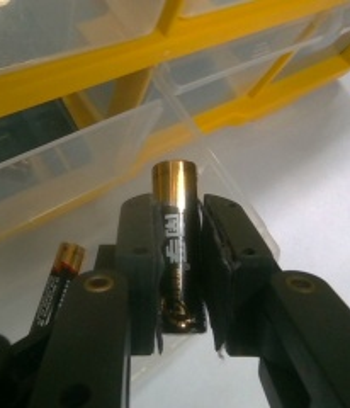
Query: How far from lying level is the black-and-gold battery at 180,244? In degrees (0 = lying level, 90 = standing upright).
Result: 14 degrees
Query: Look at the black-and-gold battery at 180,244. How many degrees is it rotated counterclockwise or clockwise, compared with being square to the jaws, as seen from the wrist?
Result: 2 degrees counterclockwise
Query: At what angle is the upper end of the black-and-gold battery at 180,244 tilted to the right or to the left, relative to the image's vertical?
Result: 2 degrees to the left
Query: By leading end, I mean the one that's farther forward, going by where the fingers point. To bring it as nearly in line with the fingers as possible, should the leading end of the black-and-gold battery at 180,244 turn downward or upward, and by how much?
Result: turn it 65 degrees downward
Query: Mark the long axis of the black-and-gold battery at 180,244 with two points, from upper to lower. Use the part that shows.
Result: 176,161 and 183,332
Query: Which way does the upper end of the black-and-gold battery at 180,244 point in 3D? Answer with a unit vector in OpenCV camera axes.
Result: x=-0.04, y=-0.99, z=0.12
